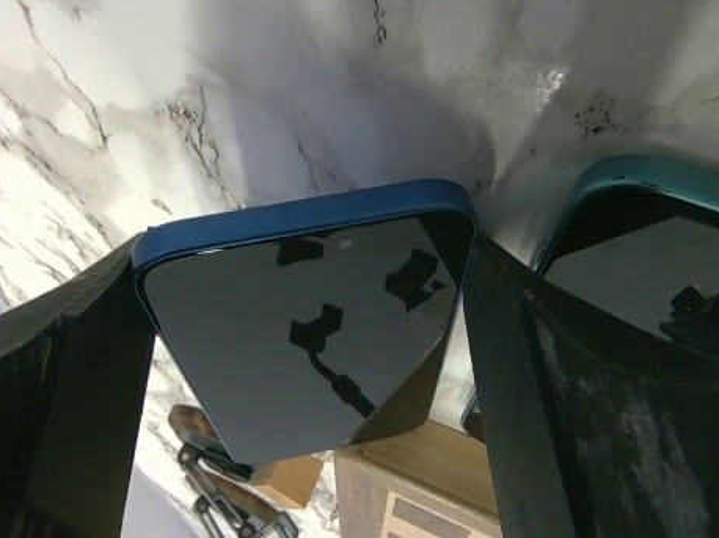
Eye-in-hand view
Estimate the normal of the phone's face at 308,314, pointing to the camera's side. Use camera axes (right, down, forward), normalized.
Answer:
(0.20, 0.80, -0.57)
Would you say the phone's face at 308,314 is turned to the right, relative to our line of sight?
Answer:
Yes
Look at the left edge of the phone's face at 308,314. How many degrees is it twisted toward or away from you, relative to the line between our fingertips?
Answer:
Toward me by 10°
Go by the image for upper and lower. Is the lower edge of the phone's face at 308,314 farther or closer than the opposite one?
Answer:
Farther
